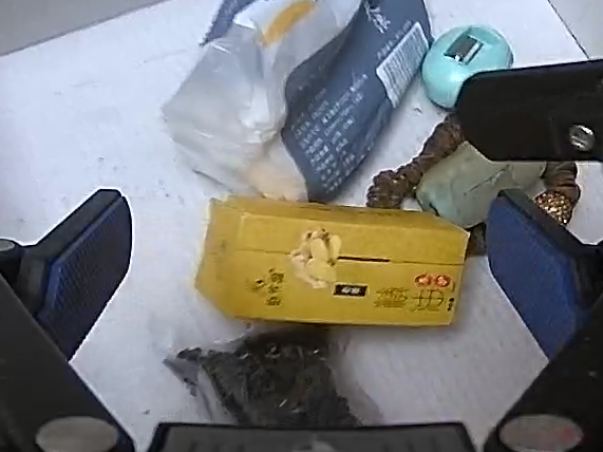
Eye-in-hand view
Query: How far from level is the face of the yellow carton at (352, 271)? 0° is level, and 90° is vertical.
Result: 25 degrees
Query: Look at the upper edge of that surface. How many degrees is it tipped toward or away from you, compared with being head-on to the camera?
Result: toward by 12 degrees
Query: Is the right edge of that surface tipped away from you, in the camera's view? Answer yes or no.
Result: yes
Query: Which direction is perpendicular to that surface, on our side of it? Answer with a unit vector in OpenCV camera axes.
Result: (0.15, 0.14, -0.98)
